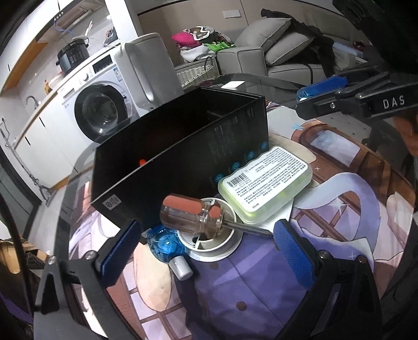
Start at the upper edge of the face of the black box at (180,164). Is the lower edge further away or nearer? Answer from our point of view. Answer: Further away.
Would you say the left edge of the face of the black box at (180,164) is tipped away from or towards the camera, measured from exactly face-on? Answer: Towards.
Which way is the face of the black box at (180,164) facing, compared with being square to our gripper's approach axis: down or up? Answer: Down.
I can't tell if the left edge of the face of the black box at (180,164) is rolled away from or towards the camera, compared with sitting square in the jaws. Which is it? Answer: Towards.
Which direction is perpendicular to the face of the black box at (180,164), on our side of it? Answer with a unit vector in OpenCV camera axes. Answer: x=0.53, y=0.47, z=-0.70
